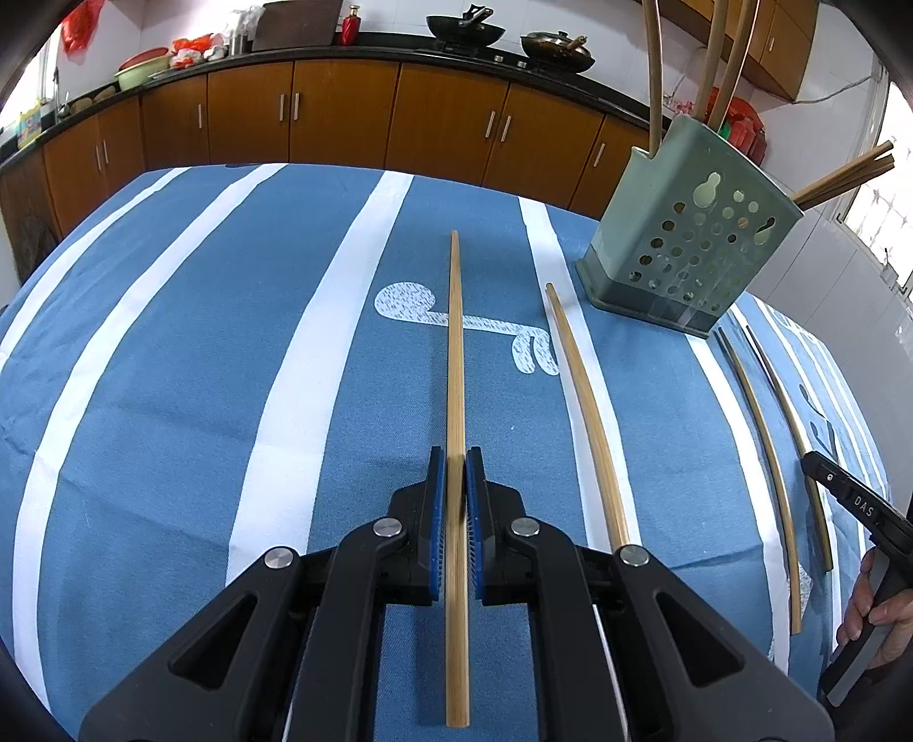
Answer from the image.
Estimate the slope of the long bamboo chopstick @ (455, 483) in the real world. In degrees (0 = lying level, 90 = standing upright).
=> 1 degree.
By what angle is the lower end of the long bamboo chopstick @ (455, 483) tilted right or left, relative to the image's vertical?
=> 0 degrees.
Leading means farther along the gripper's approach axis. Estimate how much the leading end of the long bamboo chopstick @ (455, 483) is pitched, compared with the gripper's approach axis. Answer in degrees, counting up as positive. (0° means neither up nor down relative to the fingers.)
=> 35
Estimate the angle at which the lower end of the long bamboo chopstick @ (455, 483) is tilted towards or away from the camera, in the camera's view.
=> Towards the camera by 38 degrees.
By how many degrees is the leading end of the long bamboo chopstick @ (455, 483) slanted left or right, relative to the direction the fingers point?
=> 0 degrees.
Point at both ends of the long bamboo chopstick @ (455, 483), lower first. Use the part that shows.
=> (456, 728) and (455, 230)
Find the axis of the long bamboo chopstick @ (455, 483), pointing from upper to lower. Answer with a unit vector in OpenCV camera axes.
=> (0.00, 0.77, -0.64)
